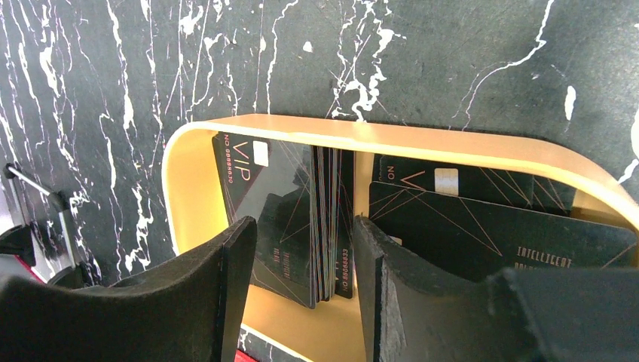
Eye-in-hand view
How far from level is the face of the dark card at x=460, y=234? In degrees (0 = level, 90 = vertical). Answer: 2 degrees
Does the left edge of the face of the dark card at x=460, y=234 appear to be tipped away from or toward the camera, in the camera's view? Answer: away
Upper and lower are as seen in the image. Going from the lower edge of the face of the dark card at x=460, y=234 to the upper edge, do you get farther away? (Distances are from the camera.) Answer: no
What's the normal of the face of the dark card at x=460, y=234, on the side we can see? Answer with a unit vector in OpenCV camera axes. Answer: x=-0.56, y=0.26, z=-0.78
